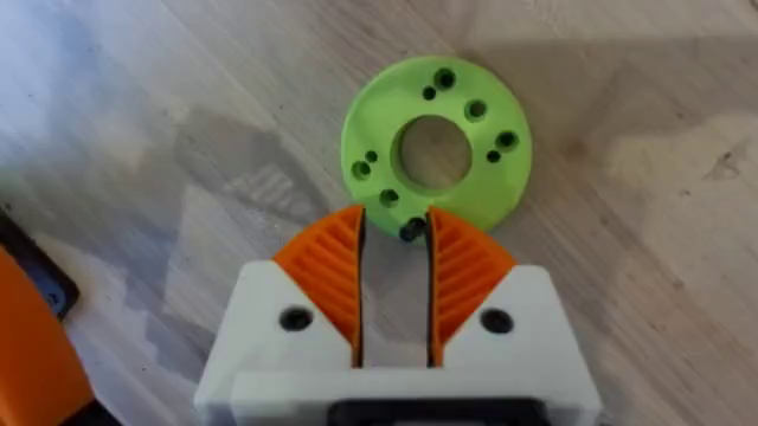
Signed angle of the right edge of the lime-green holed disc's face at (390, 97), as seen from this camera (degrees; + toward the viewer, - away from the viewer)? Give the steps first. Normal (right, down, forward): [-0.25, 0.25, -0.93]
Result: 13
